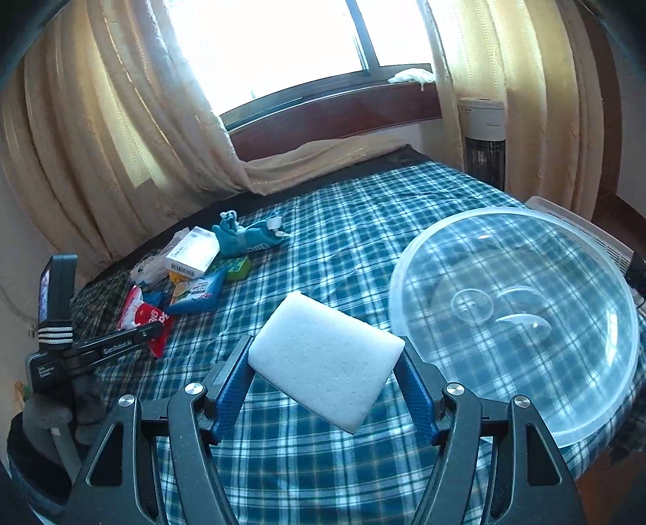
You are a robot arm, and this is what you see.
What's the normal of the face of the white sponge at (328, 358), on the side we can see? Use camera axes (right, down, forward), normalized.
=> x=-0.12, y=-0.51, z=-0.85
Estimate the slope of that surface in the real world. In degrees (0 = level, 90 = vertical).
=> 22 deg
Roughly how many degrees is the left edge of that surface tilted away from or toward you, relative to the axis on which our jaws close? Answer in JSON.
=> {"direction": "away", "degrees": 7}
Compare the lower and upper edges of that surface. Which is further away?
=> upper
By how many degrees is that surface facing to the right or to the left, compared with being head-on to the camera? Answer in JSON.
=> {"direction": "left", "degrees": 6}
